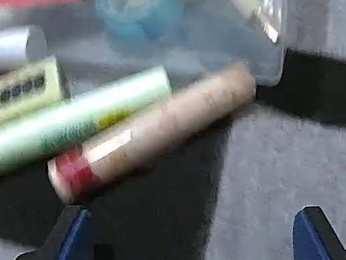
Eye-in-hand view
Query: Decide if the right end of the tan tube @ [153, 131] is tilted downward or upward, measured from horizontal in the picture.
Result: Up
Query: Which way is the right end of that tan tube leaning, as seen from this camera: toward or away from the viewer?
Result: Away
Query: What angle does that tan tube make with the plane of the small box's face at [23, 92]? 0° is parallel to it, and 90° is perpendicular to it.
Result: 3 degrees
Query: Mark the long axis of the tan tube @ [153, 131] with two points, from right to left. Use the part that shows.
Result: [253, 76] and [53, 186]
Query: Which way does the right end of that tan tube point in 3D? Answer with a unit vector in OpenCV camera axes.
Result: x=0.85, y=-0.47, z=0.21
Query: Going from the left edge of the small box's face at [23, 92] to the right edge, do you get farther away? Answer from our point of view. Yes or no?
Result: No
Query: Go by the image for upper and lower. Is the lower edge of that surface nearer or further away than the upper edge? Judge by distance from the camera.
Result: Nearer
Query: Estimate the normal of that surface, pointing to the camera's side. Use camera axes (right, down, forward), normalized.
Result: x=-0.18, y=-0.59, z=-0.79
